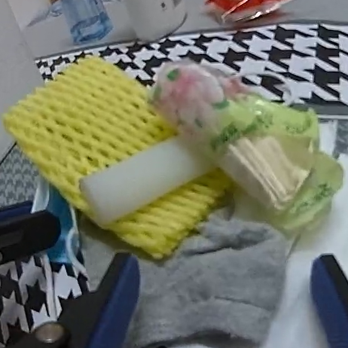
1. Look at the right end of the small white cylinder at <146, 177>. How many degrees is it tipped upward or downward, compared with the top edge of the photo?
up by 26°
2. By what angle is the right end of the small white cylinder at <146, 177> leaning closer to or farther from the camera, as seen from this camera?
farther by 20°
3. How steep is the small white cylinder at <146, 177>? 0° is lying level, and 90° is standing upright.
14°
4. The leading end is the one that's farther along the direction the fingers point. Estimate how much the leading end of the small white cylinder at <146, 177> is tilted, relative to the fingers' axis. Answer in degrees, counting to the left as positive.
-51
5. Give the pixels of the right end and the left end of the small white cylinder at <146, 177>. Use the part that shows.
<206, 147> and <86, 207>
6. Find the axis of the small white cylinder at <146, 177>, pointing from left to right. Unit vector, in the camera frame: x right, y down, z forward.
(0.82, -0.41, 0.40)
